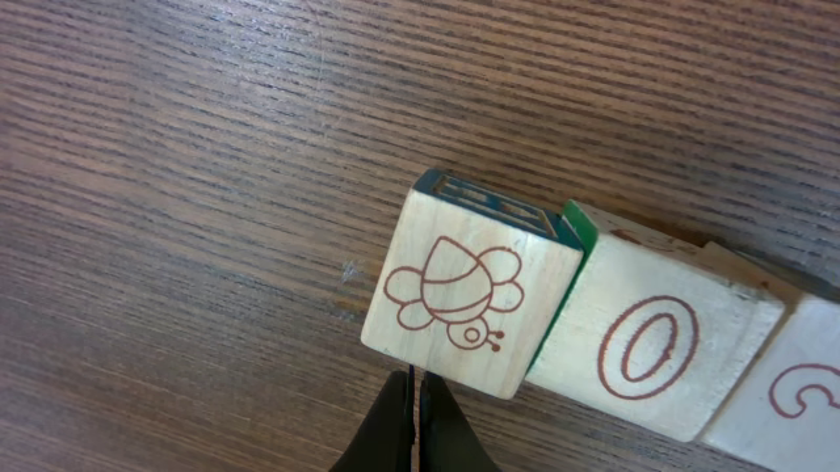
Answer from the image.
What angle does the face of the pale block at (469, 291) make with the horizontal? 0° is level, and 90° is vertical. 1 degree
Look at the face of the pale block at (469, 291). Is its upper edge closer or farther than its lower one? closer
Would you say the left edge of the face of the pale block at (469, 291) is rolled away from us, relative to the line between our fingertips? yes
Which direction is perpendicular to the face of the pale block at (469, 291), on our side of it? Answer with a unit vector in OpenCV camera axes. (-0.17, 0.25, -0.95)
